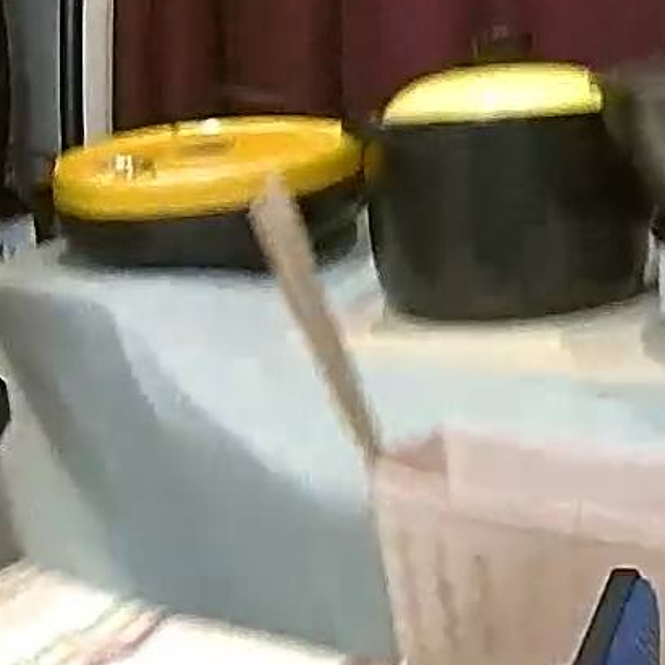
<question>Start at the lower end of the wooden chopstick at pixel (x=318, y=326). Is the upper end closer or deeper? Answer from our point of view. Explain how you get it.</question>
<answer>Ends: upper (x=261, y=181); lower (x=381, y=468)
Axis, lower to upper (right, down, forward): x=-0.40, y=-0.90, z=-0.17
Result: Closer</answer>
